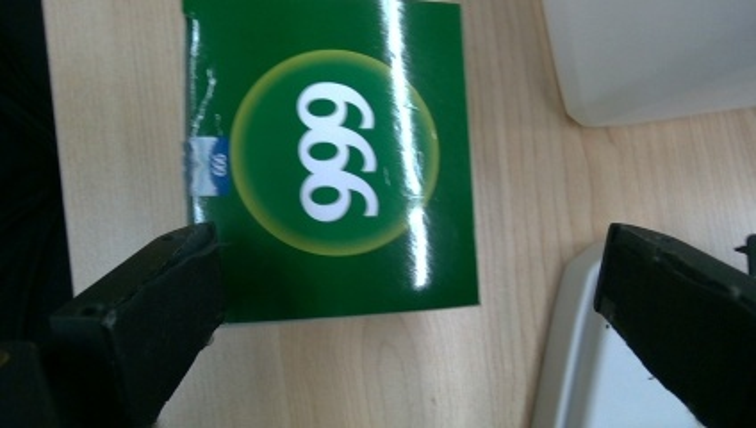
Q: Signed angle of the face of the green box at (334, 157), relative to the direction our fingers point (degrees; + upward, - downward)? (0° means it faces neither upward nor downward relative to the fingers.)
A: 21
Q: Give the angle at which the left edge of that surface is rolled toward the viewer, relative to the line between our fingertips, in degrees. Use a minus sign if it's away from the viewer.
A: 6
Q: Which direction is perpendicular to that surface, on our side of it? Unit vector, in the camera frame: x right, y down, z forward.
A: x=0.12, y=-0.04, z=-0.99
